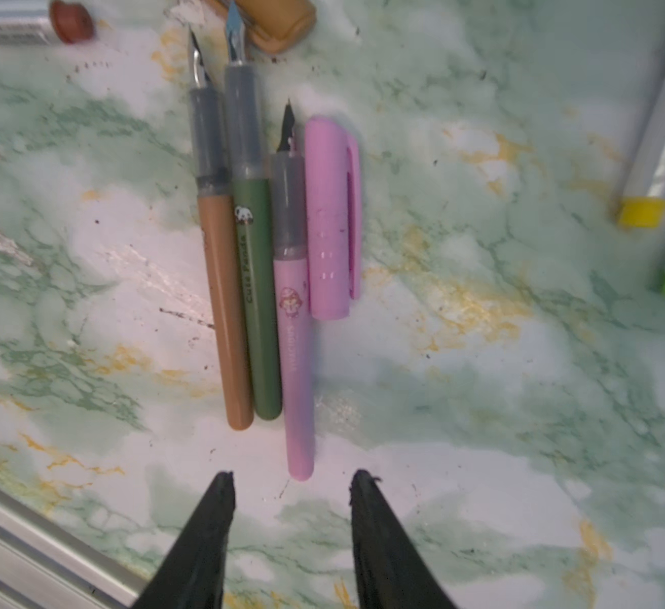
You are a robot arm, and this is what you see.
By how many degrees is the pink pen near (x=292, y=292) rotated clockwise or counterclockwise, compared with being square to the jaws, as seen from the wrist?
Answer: 3 deg counterclockwise.
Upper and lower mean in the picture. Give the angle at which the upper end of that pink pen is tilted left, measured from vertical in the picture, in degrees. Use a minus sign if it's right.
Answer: 3
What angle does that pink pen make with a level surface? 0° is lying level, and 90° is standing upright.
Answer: 1 deg.
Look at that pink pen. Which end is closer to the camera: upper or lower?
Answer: The upper end.
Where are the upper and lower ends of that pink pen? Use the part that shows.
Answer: (x=283, y=103) and (x=303, y=480)
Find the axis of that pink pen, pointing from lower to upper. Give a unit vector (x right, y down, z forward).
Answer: [-0.02, -0.96, -0.28]
